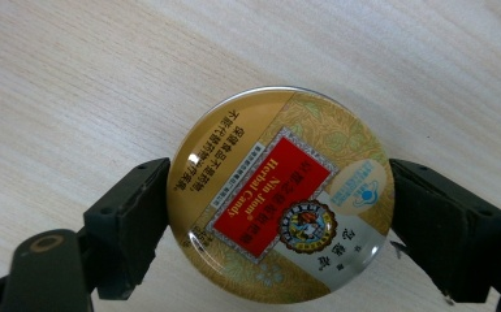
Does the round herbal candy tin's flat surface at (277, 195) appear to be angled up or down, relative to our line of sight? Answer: Down.
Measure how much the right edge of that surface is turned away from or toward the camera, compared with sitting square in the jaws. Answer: Toward by 3 degrees.
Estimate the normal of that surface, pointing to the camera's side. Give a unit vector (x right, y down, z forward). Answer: [-0.04, 0.20, -0.98]
